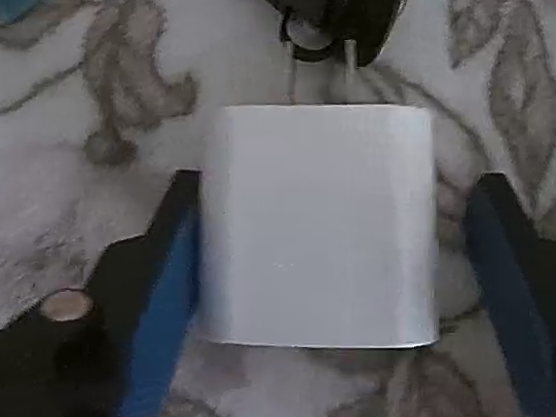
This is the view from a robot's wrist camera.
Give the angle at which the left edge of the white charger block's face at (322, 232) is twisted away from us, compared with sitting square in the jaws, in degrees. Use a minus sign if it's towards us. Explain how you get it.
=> Normal (right, down, forward): [-0.15, -0.04, -0.99]
Line between the fingertips: [1.00, 0.02, -0.08]
Result: 4
